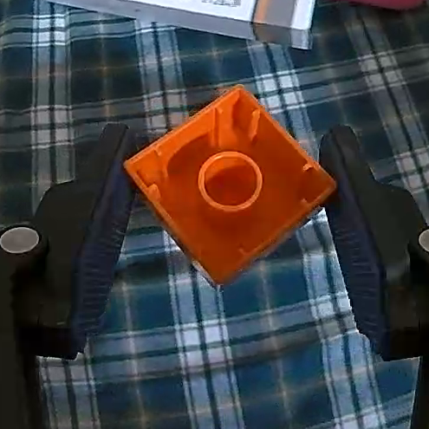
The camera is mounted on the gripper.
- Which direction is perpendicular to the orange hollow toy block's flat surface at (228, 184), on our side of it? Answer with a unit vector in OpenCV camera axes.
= x=0.10, y=-0.09, z=-0.99
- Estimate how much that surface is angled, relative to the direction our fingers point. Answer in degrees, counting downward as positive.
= -44
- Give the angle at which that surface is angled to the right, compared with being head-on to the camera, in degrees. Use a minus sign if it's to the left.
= 7
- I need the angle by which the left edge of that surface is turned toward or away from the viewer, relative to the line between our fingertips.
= toward by 6 deg
